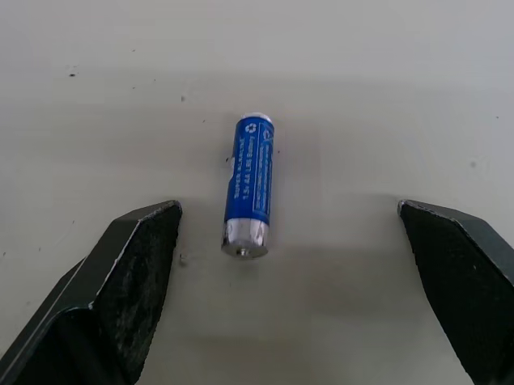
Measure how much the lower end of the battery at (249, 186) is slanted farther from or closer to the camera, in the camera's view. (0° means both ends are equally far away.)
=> 33 deg closer to the camera
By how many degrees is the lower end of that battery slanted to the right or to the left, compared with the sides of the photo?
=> 4 deg to the left
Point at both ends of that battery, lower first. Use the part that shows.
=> (243, 258) and (254, 113)
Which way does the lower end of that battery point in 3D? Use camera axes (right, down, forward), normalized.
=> x=-0.05, y=0.86, z=-0.50
